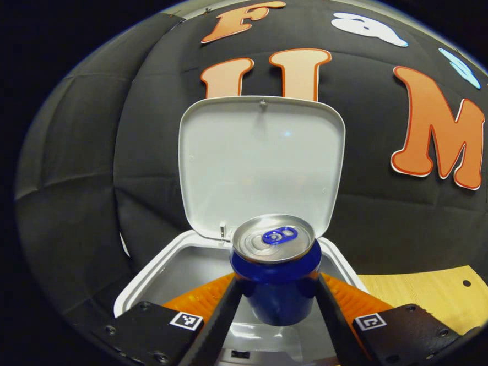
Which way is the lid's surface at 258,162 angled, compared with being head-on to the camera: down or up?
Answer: Down
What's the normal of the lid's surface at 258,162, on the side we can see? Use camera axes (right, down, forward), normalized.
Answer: [-0.18, 0.27, -0.94]
